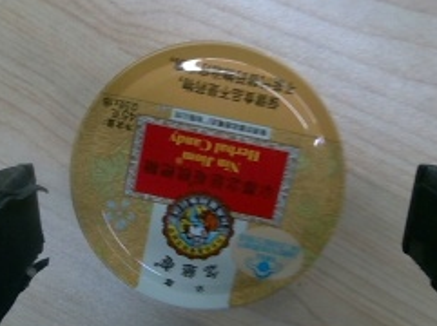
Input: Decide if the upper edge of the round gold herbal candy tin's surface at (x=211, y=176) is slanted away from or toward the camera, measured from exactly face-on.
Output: toward
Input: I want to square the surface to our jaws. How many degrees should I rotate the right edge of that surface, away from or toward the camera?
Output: turn it away from the camera by 2 degrees
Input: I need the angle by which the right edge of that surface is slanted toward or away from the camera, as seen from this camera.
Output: away by 1 degree
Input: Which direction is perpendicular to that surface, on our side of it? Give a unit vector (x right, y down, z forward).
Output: x=0.04, y=0.18, z=-0.98
